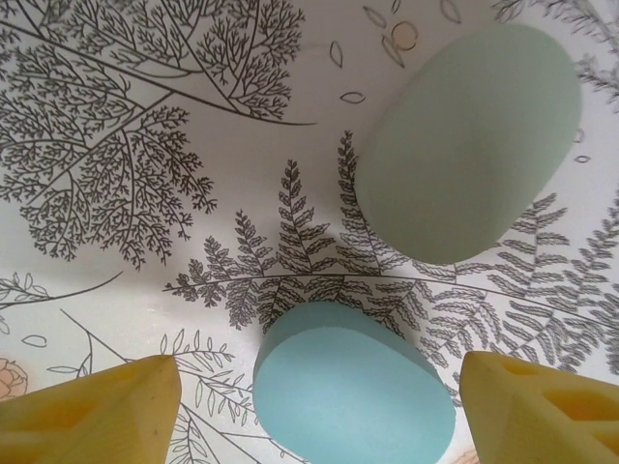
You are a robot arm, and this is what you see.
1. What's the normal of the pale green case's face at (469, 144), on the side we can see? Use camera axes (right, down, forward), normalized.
x=0.04, y=0.22, z=-0.98
